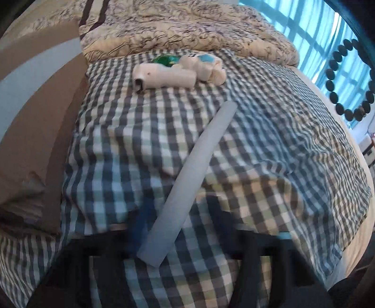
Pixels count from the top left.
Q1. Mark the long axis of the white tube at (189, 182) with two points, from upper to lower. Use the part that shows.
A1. (228, 99) and (145, 262)

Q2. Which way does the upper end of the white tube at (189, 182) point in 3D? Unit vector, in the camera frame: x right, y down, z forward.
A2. [0.42, -0.72, 0.55]

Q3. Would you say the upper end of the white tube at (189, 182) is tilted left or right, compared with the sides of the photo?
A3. Right

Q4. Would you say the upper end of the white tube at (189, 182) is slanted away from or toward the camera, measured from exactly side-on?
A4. Away

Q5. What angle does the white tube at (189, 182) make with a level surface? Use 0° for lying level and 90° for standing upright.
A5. 1 degree

